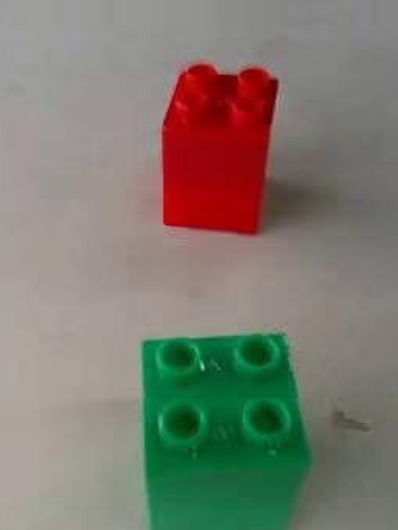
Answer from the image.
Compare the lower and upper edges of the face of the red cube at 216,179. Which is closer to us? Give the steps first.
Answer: Normal (right, down, forward): (-0.07, 0.63, -0.77)
Result: Upper.
